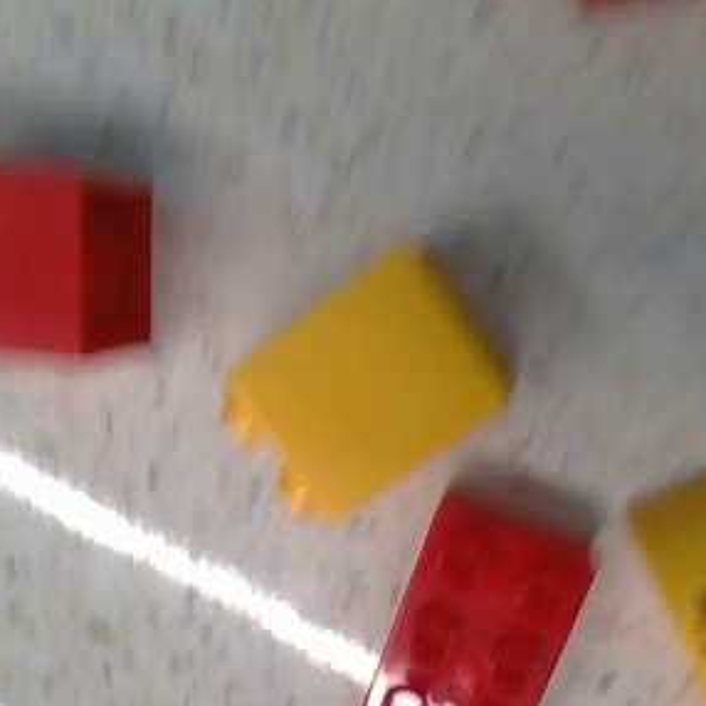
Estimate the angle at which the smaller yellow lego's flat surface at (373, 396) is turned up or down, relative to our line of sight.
Down by 6°
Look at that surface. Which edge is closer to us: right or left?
The right edge
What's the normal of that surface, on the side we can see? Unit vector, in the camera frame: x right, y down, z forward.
x=-0.18, y=0.06, z=-0.98
